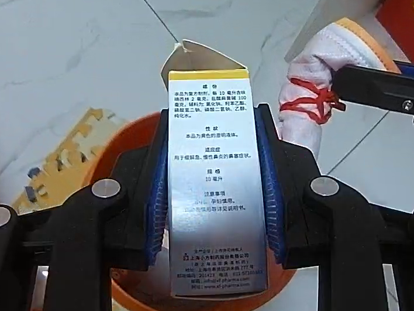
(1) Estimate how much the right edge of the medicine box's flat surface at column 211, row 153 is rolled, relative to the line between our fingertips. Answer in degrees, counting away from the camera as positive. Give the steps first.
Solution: Normal (right, down, forward): [0.04, -0.30, -0.95]
Line between the fingertips: [1.00, 0.00, 0.00]
Result: 2
